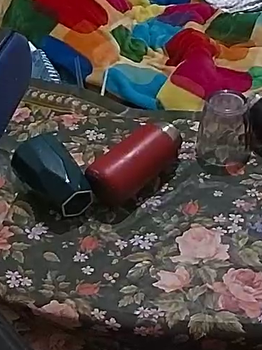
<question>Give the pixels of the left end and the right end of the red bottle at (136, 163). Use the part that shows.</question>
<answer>(95, 195) and (177, 129)</answer>
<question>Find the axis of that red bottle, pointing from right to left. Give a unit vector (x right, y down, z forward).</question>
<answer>[-0.69, 0.60, -0.42]</answer>
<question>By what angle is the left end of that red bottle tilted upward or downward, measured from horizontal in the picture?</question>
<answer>39 degrees downward</answer>
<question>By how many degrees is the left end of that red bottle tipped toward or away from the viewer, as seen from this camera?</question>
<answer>27 degrees toward the viewer</answer>
